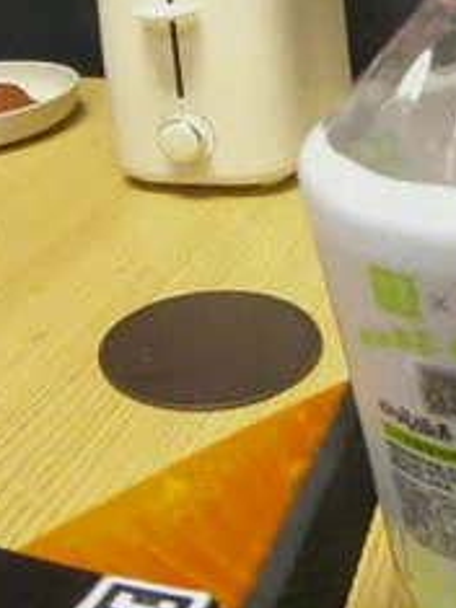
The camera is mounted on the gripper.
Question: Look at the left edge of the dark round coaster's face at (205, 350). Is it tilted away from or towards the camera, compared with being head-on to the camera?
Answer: Away

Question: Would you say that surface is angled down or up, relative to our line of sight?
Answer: Up

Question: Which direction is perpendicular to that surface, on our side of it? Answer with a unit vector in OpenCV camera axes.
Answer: x=-0.16, y=-0.80, z=-0.58

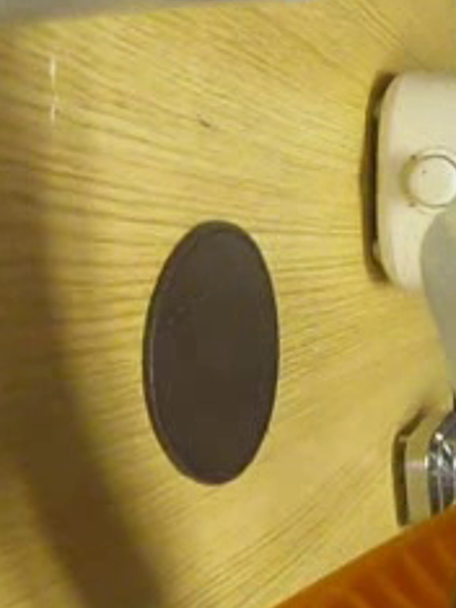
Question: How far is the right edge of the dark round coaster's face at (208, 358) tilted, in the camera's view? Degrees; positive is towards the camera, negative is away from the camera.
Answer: -63

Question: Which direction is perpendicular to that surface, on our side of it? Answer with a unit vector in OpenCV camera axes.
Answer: x=0.89, y=0.08, z=-0.44

